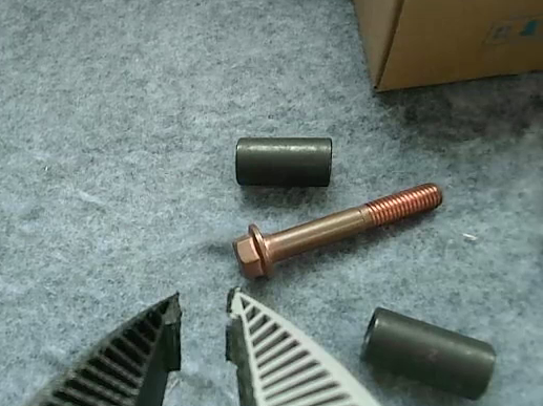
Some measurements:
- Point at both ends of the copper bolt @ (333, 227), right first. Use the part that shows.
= (441, 191) and (238, 260)
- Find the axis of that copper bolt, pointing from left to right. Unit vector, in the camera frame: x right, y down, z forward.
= [0.92, -0.31, 0.22]
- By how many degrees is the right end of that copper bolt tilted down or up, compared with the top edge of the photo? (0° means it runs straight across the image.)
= 19 degrees up
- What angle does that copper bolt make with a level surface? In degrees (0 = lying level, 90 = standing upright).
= 6 degrees
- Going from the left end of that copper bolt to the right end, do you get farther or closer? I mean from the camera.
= Farther
